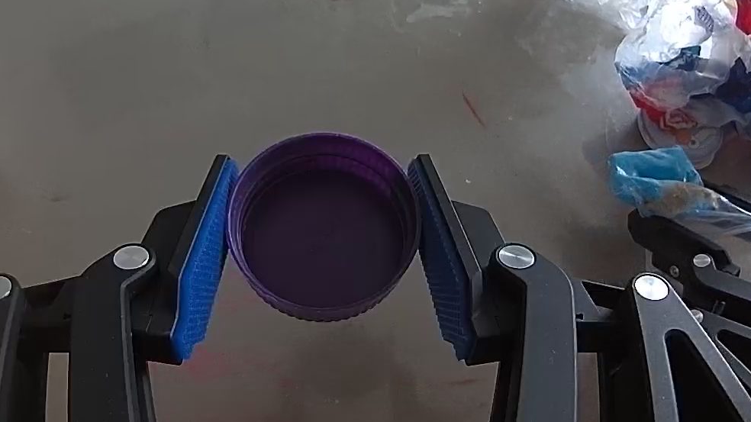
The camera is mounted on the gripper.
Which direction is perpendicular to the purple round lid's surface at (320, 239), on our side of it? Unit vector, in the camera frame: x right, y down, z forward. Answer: [0.06, -0.42, -0.91]
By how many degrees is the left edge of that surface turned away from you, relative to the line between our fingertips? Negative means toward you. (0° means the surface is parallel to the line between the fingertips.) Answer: 3
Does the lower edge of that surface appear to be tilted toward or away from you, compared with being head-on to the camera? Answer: Toward.
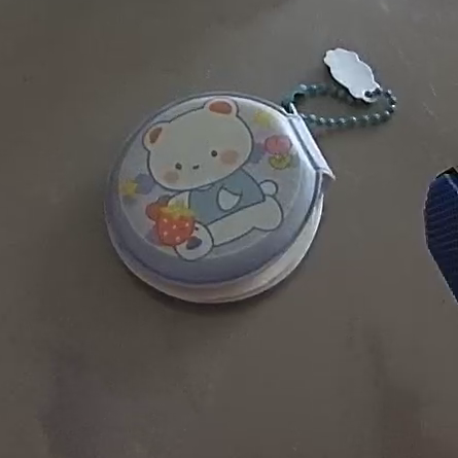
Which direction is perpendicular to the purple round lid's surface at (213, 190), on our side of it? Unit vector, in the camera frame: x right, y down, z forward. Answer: [-0.16, -0.37, -0.92]
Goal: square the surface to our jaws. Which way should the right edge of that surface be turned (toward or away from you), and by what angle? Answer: Turn it 15 degrees away from me.
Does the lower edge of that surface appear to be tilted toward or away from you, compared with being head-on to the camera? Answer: Toward.
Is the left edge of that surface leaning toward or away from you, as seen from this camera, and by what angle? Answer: 12 degrees away.
